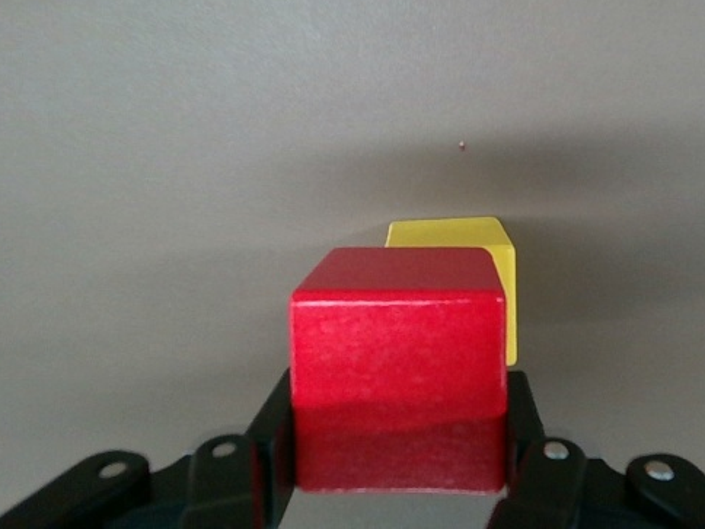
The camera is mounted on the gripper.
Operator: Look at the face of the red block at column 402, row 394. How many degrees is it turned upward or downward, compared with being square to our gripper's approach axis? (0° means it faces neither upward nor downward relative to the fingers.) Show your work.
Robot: Normal (right, down, forward): x=-0.18, y=0.25, z=-0.95
Fingers: x=0.15, y=-0.22, z=0.96
Result: 2 degrees downward.
